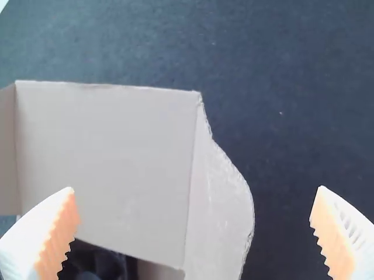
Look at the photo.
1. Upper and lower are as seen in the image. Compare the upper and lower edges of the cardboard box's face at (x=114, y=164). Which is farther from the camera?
the lower edge
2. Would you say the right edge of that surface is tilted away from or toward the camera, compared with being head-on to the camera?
toward the camera
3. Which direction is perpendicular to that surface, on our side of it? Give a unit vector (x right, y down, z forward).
x=-0.30, y=0.16, z=-0.94
